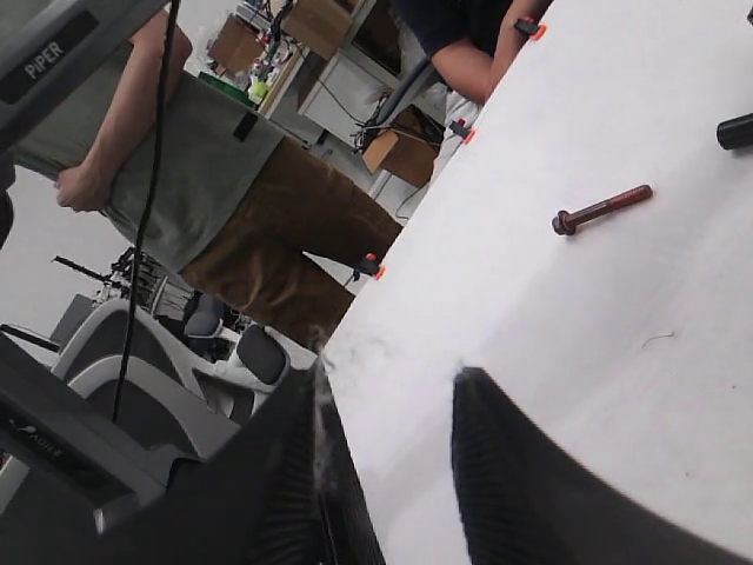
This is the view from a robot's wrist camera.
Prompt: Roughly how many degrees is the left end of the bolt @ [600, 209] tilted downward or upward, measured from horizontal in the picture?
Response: Down by 22°.

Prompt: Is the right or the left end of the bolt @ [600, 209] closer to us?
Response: Right.

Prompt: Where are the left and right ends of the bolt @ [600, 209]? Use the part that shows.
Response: [553, 228] and [651, 189]

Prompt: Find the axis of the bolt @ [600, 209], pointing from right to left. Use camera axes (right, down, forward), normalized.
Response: [-0.65, 0.28, 0.71]

